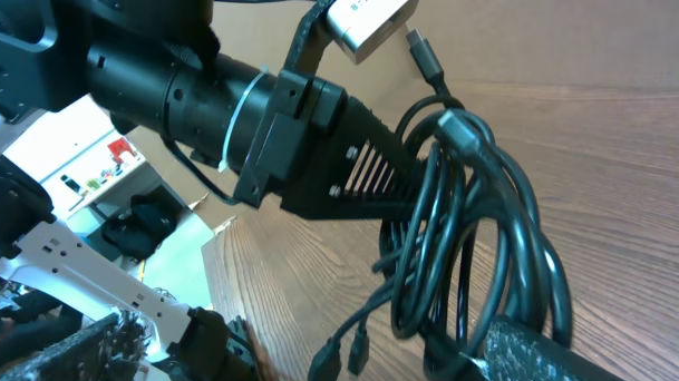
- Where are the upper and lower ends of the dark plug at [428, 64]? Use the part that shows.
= [412, 31] and [444, 96]
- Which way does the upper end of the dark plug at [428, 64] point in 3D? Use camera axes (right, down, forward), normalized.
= [-0.47, -0.88, -0.06]
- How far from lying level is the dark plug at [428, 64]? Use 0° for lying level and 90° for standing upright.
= 64 degrees
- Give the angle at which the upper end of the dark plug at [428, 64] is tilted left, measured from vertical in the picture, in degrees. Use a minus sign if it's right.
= 27
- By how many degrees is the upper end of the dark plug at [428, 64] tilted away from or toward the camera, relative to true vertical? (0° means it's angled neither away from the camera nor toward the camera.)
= 26 degrees away
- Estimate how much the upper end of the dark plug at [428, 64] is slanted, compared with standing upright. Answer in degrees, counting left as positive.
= 5
